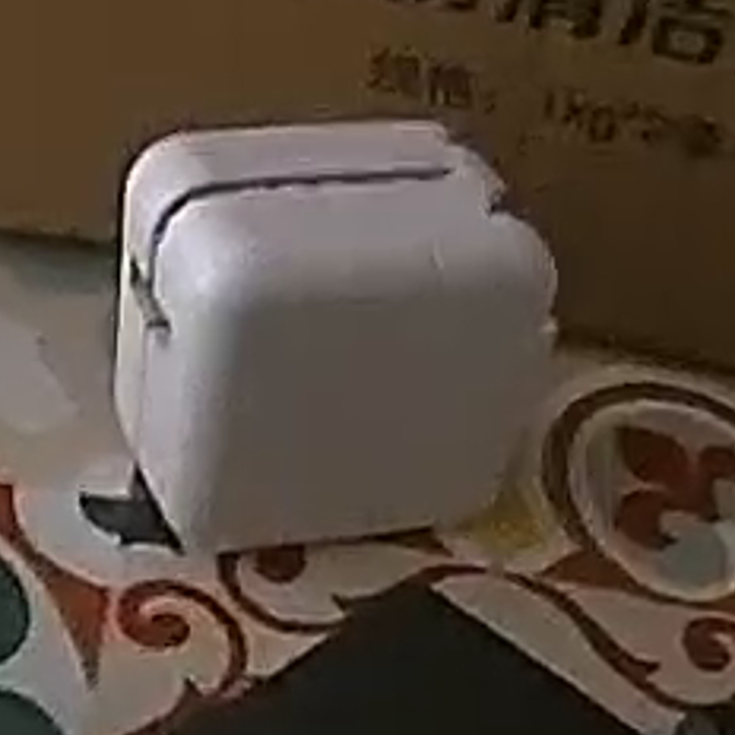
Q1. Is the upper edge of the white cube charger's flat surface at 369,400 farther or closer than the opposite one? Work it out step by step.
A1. Normal (right, down, forward): [0.33, 0.64, -0.69]
Result: Closer.

